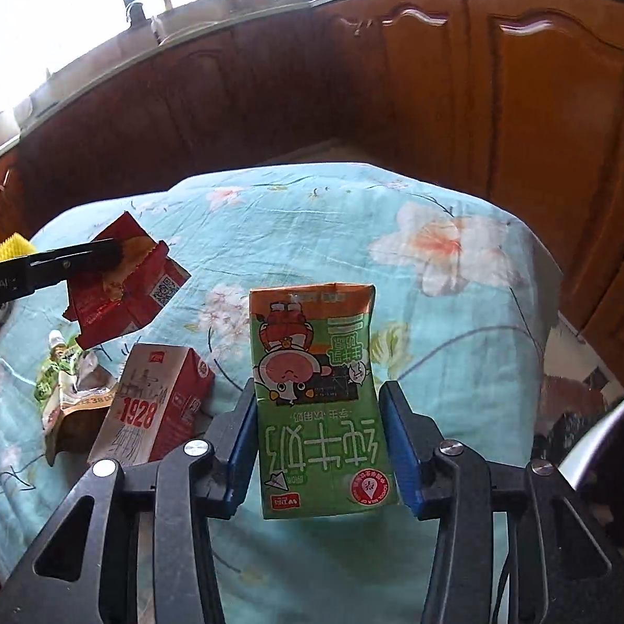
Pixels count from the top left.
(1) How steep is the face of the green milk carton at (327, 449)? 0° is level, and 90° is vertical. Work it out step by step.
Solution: Normal (right, down, forward): x=0.01, y=-0.40, z=-0.92
Up: x=-0.22, y=-0.62, z=-0.76
Result: 20 deg.
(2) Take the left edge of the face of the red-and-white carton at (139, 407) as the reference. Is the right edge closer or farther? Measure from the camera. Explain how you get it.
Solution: Normal (right, down, forward): x=-0.23, y=-0.58, z=-0.78
Result: Closer.
